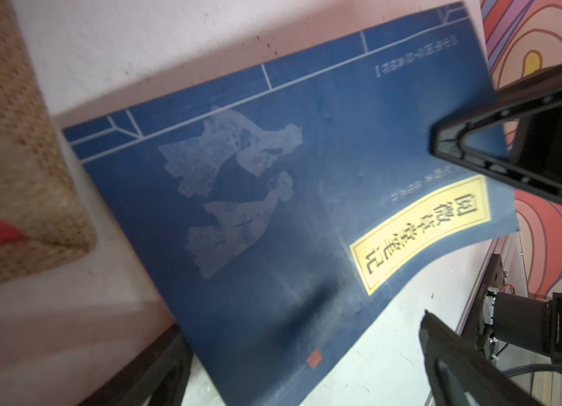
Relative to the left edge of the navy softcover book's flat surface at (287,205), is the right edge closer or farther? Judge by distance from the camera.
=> farther
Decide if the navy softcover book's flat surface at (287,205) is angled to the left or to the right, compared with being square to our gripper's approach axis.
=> right
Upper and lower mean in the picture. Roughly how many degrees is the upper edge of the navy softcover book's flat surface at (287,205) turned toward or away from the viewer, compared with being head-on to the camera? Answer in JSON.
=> {"direction": "toward", "degrees": 5}
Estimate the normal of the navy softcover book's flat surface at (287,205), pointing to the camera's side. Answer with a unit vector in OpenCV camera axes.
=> [0.22, 0.08, -0.97]
